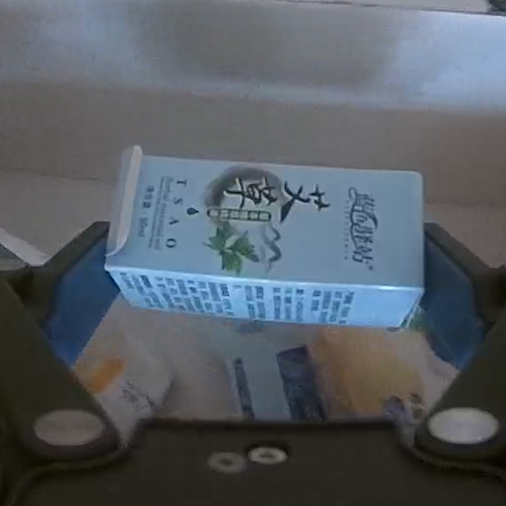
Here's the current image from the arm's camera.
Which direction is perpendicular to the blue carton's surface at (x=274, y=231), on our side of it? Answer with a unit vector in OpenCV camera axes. [-0.03, -0.40, -0.91]
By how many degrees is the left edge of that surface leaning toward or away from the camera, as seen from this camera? 0°
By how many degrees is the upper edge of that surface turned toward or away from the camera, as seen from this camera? 26° away
